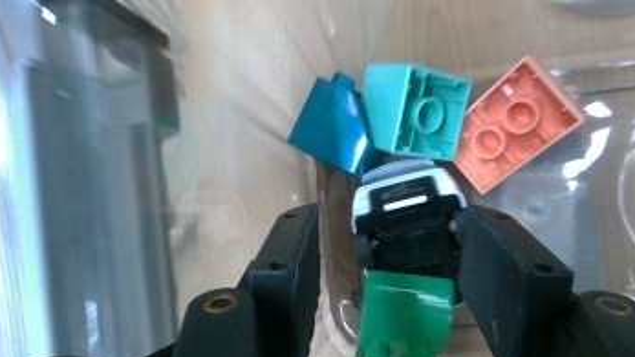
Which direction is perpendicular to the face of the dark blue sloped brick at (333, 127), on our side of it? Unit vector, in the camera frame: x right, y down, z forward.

x=-0.37, y=-0.09, z=-0.92

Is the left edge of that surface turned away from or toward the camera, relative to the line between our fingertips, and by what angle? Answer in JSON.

{"direction": "away", "degrees": 17}

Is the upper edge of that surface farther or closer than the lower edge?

farther

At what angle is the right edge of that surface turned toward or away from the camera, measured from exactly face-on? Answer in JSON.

{"direction": "toward", "degrees": 20}

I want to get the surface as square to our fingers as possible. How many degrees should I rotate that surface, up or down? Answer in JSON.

{"turn": "down", "degrees": 18}

